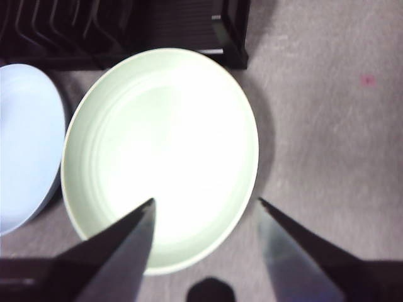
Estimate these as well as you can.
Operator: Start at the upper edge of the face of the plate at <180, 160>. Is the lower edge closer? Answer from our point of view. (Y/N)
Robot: Y
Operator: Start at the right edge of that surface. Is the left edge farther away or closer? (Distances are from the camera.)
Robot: Farther away.
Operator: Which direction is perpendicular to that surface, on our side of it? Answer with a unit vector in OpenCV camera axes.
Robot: x=-0.36, y=-0.17, z=-0.92
